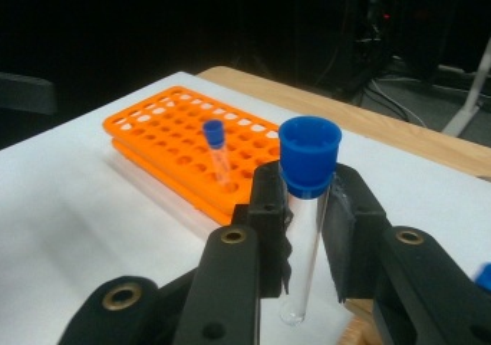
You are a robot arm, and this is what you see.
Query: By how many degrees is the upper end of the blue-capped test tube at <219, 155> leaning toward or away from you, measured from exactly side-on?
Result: Toward by 43°.
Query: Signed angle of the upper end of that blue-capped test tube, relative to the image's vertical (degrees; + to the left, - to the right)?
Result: 12
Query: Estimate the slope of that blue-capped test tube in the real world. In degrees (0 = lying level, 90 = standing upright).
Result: 84°.
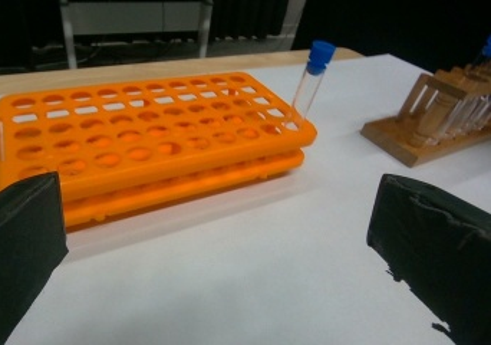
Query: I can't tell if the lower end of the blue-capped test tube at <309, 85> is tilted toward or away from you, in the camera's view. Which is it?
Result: Away.
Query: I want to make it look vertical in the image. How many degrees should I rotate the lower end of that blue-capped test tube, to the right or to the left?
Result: Turn it right by 19°.
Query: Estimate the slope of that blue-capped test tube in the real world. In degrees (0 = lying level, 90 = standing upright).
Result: 87°.
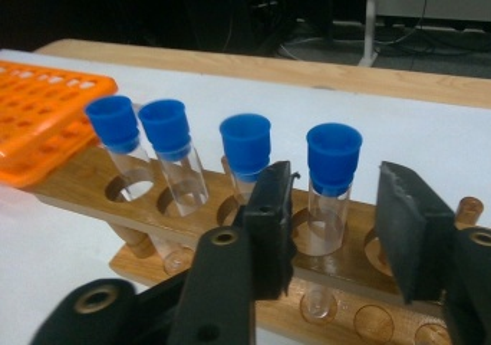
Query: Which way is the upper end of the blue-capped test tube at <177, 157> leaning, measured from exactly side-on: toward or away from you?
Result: Toward.
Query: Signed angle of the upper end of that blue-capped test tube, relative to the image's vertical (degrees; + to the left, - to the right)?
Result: 21
